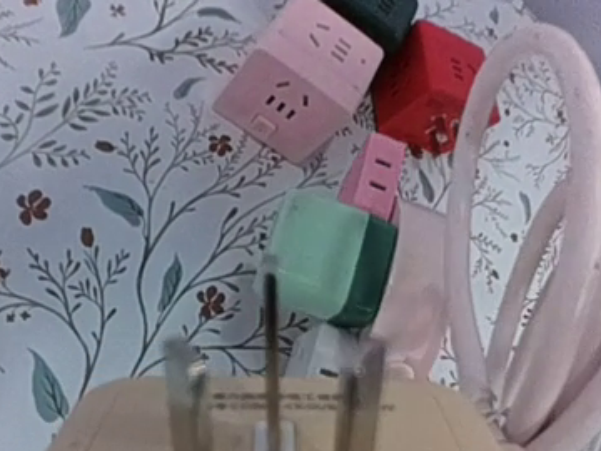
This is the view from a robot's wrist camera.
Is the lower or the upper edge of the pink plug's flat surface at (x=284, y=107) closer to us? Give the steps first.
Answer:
Normal (right, down, forward): (-0.32, 0.75, -0.57)
Result: Upper
